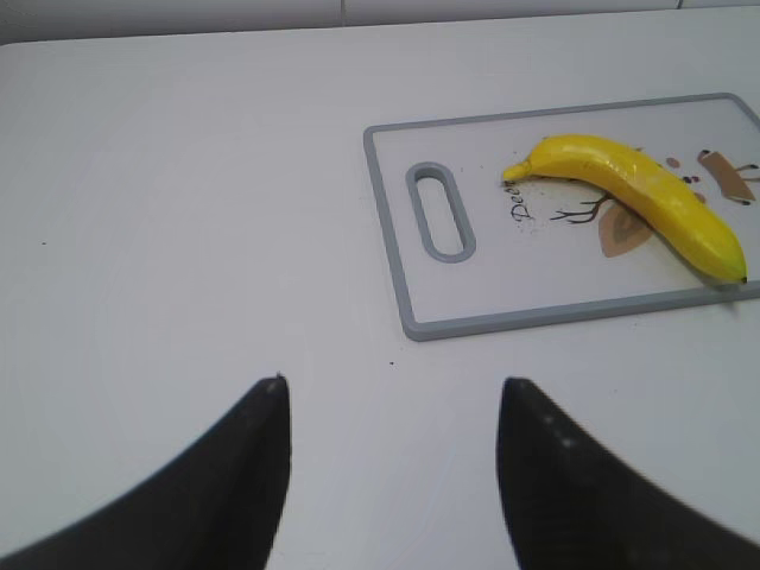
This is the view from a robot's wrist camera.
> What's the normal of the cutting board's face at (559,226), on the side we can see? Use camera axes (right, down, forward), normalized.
x=0.01, y=-0.61, z=-0.79
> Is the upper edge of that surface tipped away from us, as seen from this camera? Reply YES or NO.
YES
